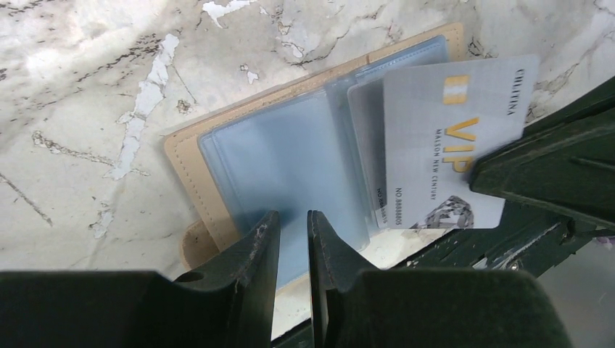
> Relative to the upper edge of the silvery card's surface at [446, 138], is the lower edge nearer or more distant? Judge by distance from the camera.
More distant.
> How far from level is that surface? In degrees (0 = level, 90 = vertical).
36 deg.
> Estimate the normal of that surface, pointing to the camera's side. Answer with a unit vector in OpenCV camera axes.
(-0.14, 0.57, -0.81)
